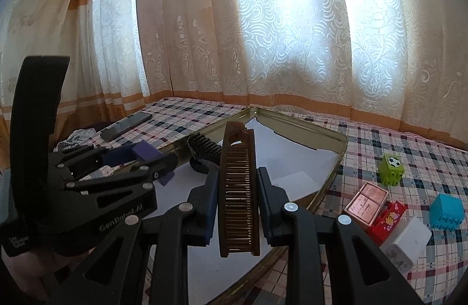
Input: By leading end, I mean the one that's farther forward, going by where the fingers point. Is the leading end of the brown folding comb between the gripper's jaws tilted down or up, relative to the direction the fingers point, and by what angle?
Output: up by 35 degrees
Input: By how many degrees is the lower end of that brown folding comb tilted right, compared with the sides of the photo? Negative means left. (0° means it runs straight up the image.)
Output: 0
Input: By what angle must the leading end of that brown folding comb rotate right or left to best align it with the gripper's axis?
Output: 0 degrees
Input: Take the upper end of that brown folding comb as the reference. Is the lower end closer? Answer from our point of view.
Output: yes
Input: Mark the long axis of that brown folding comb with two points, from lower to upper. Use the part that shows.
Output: (x=237, y=257) and (x=237, y=121)
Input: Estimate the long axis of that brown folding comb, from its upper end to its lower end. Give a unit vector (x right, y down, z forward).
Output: (-0.01, 0.85, -0.53)
